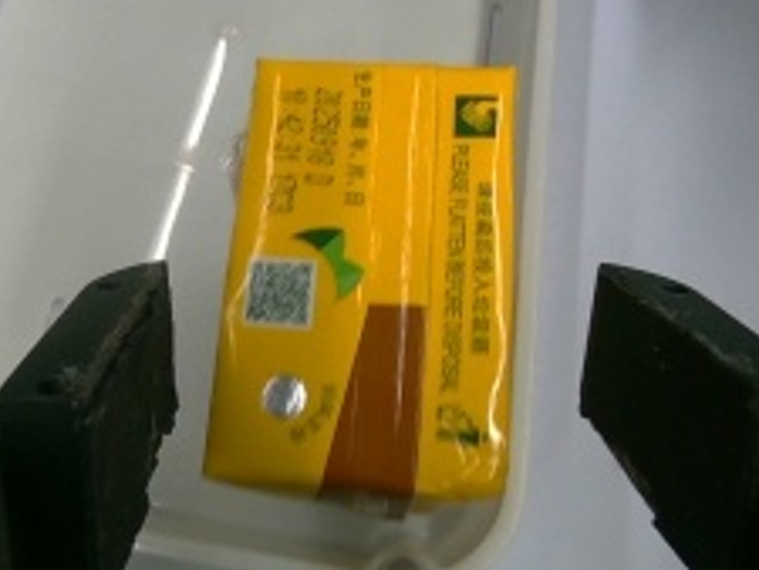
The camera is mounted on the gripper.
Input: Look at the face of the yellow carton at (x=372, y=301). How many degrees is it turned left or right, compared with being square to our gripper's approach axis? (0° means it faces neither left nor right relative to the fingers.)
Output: left by 8°
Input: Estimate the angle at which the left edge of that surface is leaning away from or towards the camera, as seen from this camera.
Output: away from the camera by 3°
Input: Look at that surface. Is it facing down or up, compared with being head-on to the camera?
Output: up
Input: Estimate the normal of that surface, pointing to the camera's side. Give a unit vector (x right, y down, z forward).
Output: x=-0.04, y=-0.28, z=-0.96
